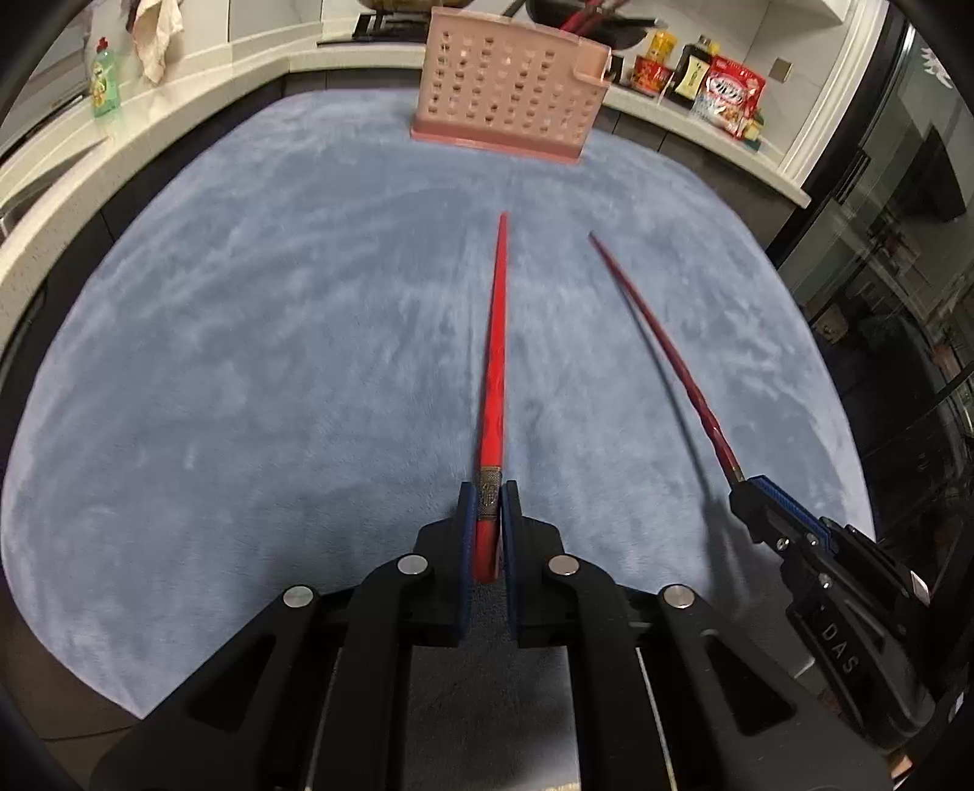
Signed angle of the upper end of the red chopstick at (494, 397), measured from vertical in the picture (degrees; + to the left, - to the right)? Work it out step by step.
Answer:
Ends: upper (503, 212); lower (483, 582)
Result: -3
